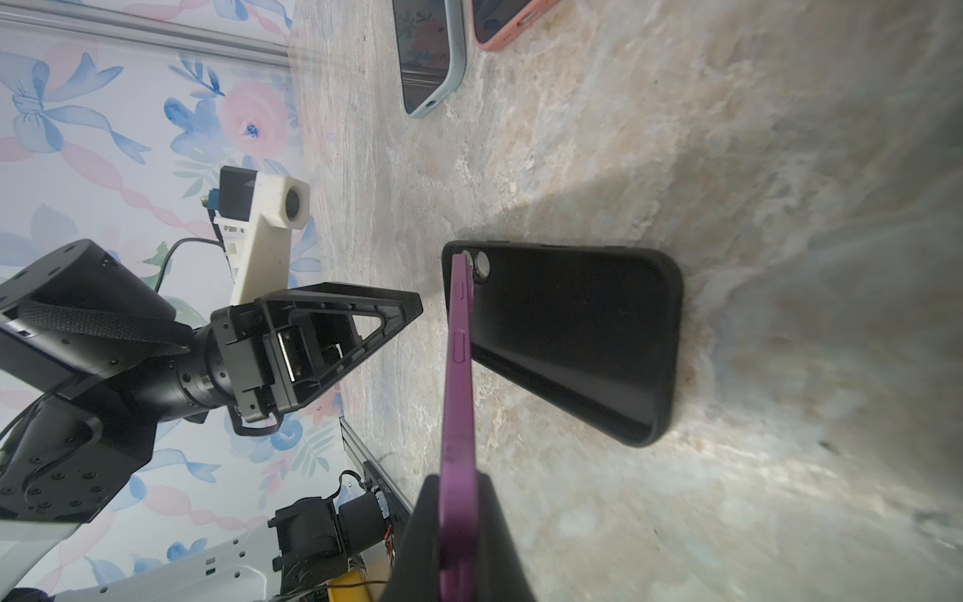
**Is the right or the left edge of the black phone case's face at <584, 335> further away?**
the left edge

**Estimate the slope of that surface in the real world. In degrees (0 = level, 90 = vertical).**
1 degree

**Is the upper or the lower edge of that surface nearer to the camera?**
the upper edge

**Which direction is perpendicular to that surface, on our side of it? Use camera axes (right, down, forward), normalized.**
(-0.80, 0.16, -0.58)

